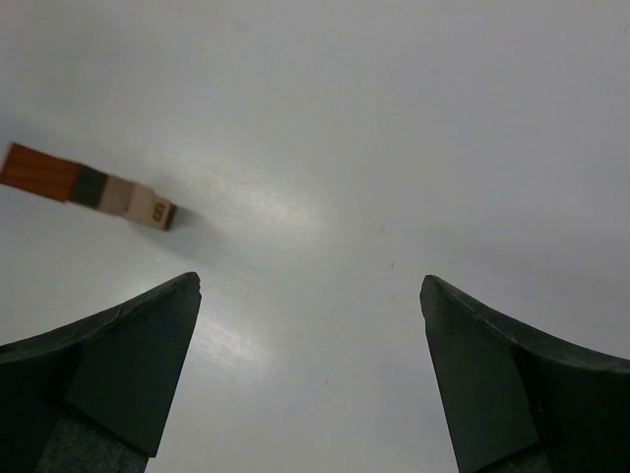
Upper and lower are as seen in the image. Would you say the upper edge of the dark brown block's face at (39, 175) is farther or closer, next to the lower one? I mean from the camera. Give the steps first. Normal (right, down, forward): [-0.07, -0.22, -0.97]
Result: farther
